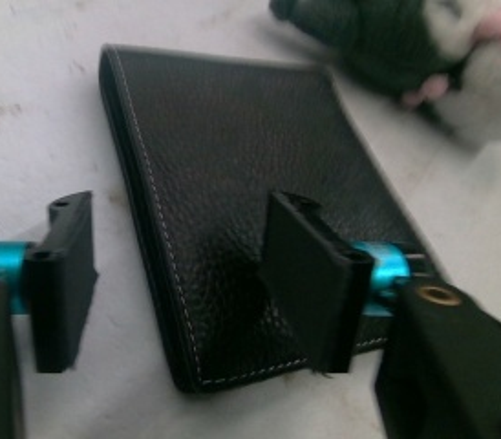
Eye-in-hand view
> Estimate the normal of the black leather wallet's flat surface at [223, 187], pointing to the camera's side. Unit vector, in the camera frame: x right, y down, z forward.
(0.50, -0.47, -0.73)
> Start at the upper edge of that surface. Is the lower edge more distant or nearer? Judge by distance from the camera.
Nearer.
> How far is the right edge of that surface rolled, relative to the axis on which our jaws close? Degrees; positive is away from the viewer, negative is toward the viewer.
17
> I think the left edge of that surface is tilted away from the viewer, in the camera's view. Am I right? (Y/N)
N
